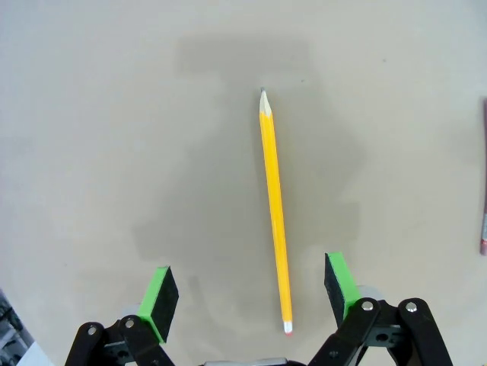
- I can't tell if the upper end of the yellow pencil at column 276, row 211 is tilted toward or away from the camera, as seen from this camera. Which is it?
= toward
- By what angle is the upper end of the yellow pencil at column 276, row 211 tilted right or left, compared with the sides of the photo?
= left by 6 deg
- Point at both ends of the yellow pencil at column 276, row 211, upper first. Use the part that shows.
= column 261, row 88 and column 287, row 334
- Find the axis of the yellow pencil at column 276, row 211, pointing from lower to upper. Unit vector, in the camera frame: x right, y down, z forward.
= [-0.14, -0.95, -0.26]
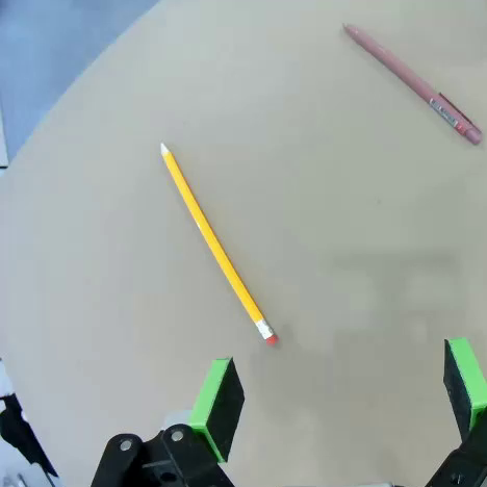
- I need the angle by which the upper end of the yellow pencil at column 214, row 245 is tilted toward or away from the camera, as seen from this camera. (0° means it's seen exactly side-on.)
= away by 22 deg
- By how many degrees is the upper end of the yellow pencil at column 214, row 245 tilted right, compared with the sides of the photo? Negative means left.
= -29
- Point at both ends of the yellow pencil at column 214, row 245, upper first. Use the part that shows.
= column 161, row 144 and column 273, row 344
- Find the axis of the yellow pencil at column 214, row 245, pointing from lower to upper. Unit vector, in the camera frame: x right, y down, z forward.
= [-0.49, -0.81, 0.31]
